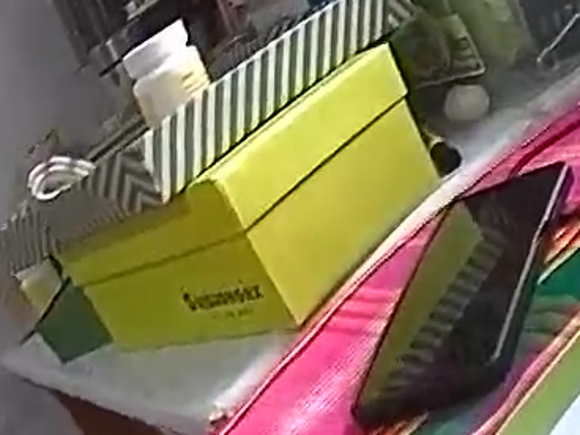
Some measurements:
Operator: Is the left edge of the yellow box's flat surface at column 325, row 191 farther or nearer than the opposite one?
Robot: Nearer.
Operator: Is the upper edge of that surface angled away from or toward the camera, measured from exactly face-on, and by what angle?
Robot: Away by 7°.
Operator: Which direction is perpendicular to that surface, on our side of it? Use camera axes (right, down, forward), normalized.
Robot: x=0.56, y=-0.09, z=-0.82
